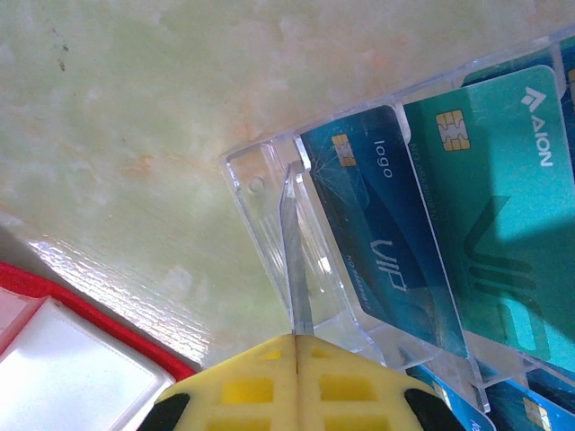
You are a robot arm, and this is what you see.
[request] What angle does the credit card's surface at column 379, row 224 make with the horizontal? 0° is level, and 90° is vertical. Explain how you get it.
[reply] Normal (right, down, forward): [-0.81, 0.44, -0.39]
Up: [0.13, 0.22, -0.97]
Result: 68 deg
